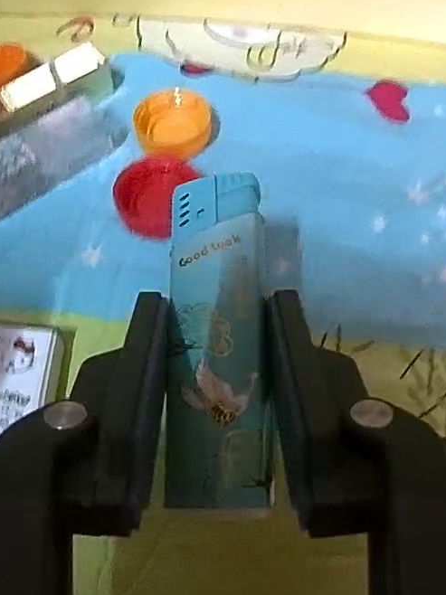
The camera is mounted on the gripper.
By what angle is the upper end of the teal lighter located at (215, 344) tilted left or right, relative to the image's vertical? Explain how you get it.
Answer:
Ends: upper (210, 174); lower (221, 512)
Result: left by 2 deg
